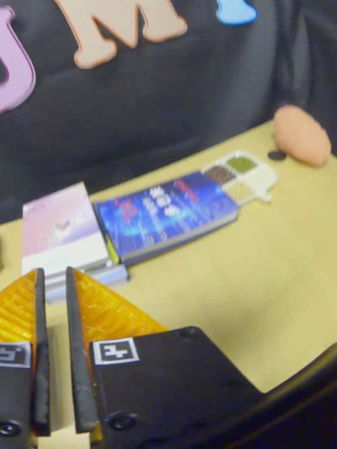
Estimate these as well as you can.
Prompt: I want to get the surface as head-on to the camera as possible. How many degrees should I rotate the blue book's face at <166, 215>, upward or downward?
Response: turn it down by 46 degrees

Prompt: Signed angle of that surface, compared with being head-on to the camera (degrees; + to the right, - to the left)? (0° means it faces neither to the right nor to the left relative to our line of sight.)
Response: -3

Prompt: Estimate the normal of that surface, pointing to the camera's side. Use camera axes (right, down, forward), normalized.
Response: x=-0.03, y=-0.70, z=-0.72

